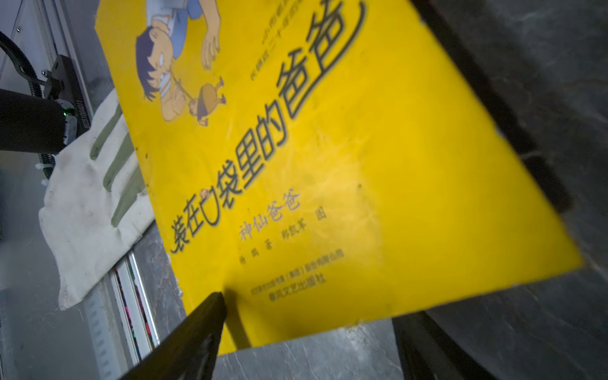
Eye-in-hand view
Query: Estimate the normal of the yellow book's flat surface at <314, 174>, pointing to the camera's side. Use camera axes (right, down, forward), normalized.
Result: (-0.51, 0.08, -0.85)
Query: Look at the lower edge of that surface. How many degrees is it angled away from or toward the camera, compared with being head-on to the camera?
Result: 2 degrees away
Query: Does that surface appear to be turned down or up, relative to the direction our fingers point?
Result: Up
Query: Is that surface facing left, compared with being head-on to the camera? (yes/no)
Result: Yes
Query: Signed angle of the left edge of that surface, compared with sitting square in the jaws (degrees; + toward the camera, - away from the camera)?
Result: -31
